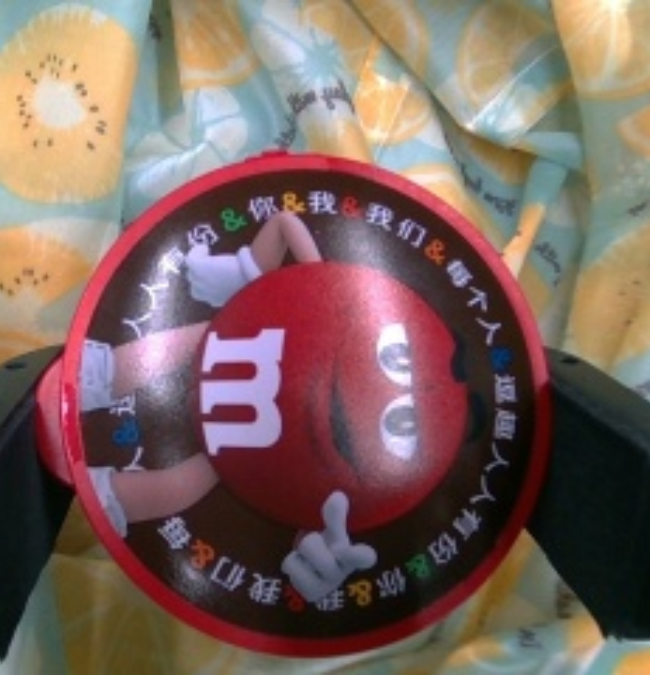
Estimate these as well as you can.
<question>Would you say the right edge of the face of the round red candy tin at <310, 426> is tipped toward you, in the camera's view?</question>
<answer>No</answer>
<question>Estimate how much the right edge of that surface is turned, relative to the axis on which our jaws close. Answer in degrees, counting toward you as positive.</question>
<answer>-3</answer>
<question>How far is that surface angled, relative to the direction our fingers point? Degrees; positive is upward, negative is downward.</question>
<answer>19</answer>
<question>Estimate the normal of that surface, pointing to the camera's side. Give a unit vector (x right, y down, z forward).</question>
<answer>x=0.21, y=-0.02, z=-0.98</answer>
